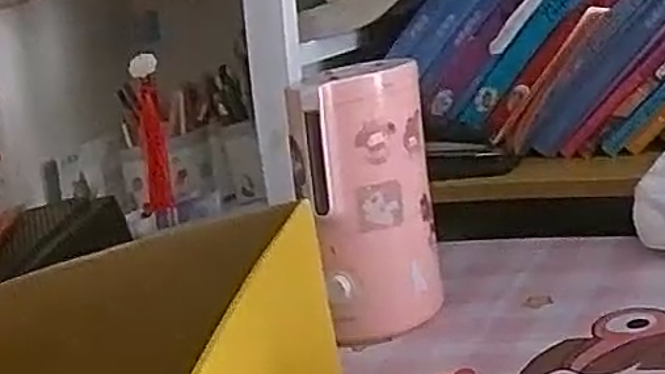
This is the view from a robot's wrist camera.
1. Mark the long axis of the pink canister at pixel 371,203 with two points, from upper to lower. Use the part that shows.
351,69 and 396,337
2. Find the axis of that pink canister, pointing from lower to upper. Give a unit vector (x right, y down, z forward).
[-0.22, -0.95, -0.20]
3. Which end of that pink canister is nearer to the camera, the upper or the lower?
Upper
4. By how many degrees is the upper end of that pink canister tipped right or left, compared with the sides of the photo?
Left by 10°
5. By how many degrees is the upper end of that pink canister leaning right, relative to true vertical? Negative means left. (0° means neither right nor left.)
-2
